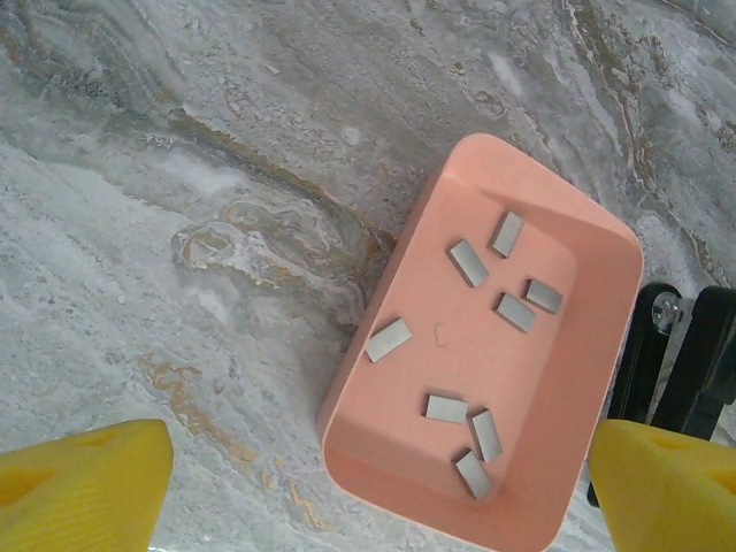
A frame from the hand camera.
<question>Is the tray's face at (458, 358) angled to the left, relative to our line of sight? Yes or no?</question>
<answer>no</answer>
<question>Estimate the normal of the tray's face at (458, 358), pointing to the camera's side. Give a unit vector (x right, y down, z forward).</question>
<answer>x=0.30, y=-0.08, z=-0.95</answer>
